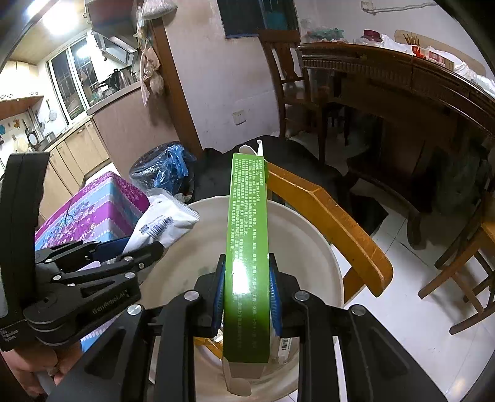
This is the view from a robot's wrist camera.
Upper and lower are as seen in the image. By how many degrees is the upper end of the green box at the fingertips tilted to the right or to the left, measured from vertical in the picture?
0 degrees
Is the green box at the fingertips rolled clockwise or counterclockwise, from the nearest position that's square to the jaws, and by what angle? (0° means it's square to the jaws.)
0 degrees
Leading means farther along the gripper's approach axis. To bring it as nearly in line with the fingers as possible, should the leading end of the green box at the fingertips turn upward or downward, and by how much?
turn it 47 degrees down
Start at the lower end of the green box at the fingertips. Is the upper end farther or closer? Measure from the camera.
farther
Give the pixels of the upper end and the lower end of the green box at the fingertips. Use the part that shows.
(x=247, y=153) and (x=247, y=363)
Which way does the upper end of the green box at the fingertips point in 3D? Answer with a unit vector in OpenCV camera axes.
x=0.00, y=-0.85, z=0.53
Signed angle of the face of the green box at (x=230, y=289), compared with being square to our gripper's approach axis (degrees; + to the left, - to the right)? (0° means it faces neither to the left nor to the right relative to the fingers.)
-2
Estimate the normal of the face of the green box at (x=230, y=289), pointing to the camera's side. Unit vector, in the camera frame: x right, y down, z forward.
x=0.03, y=-0.53, z=-0.85
